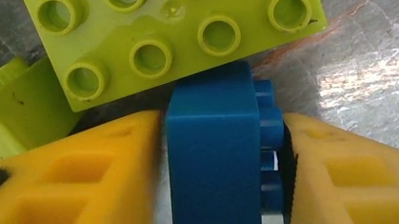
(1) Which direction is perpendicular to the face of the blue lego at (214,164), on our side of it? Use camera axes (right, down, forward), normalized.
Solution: x=-0.05, y=0.41, z=-0.91
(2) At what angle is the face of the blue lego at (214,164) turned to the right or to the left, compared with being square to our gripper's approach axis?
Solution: to the right by 1°
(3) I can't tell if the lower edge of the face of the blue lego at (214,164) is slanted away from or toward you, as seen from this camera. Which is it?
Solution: away from me
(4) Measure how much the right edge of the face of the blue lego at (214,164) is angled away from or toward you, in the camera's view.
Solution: toward me by 1°
